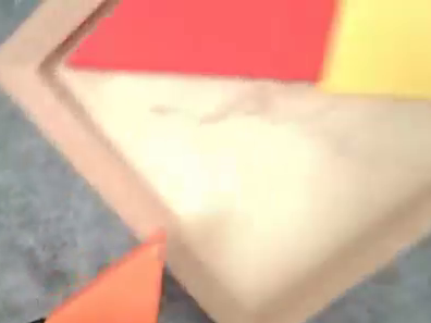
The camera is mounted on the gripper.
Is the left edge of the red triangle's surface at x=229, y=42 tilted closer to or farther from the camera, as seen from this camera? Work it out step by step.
Normal (right, down, forward): [0.21, 0.21, -0.96]
Result: Closer to the camera

